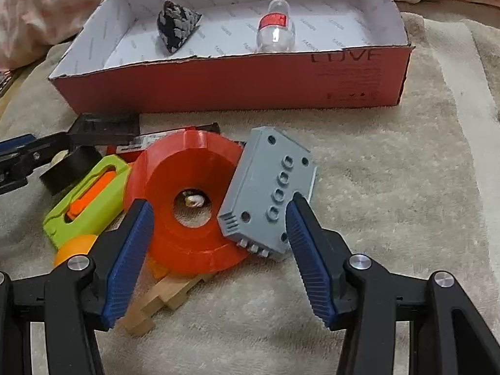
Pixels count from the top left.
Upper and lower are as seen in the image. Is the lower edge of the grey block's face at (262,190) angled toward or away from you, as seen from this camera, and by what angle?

18° toward me

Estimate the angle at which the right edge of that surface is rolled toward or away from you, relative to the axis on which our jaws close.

23° away from me

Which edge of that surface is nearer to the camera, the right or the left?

the left edge

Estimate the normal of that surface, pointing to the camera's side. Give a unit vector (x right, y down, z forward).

[0.48, -0.27, -0.84]

